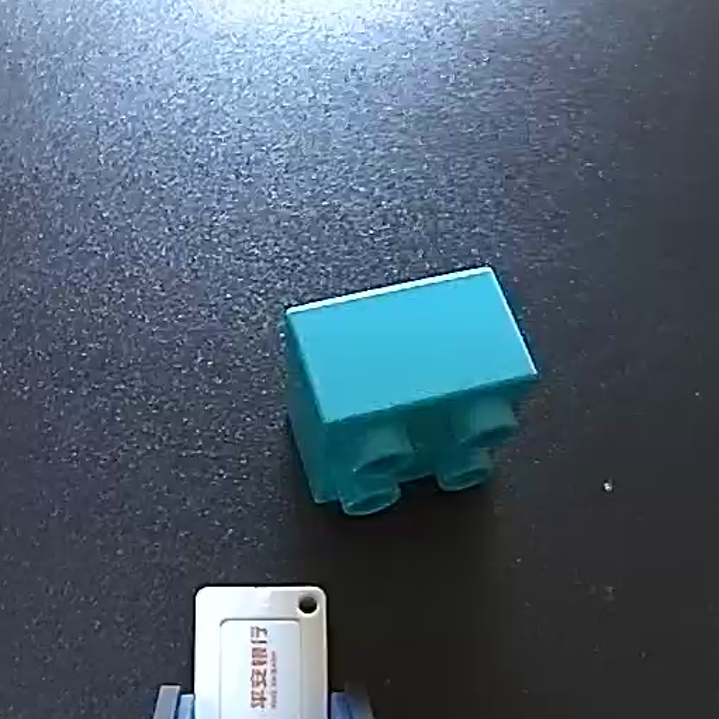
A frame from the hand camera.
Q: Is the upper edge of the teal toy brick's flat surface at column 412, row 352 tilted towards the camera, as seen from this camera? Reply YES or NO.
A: NO
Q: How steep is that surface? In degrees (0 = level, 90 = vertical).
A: 1°
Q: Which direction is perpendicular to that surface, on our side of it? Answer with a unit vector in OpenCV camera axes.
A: (0.06, -0.49, -0.87)
